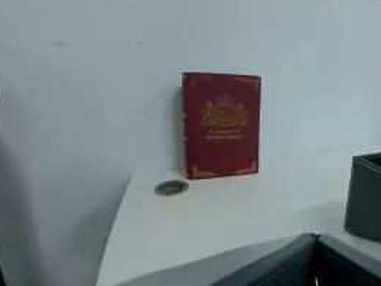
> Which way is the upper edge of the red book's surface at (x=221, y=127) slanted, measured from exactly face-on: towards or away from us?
towards us
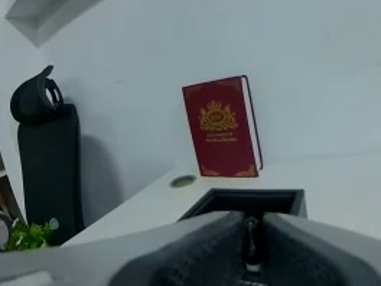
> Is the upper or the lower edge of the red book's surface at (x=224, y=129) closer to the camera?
the upper edge
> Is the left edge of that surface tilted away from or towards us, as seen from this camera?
away from us
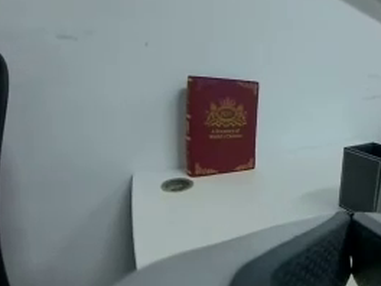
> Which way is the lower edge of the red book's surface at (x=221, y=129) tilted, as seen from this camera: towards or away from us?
away from us
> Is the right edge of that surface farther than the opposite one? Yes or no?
yes
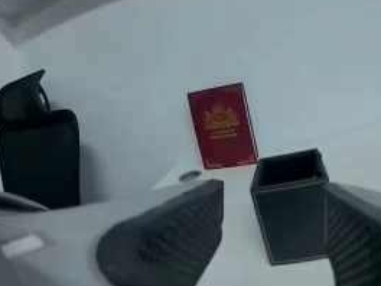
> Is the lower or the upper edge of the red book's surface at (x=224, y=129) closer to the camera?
the upper edge
